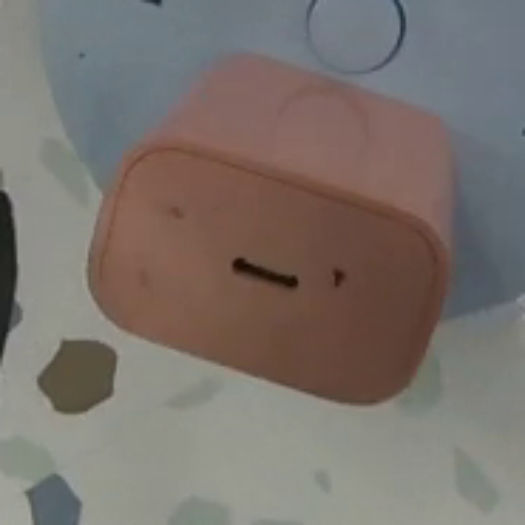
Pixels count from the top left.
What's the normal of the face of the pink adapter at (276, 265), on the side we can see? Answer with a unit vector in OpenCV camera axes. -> x=-0.17, y=0.38, z=-0.91
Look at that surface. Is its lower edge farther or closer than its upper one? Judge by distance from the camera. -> farther
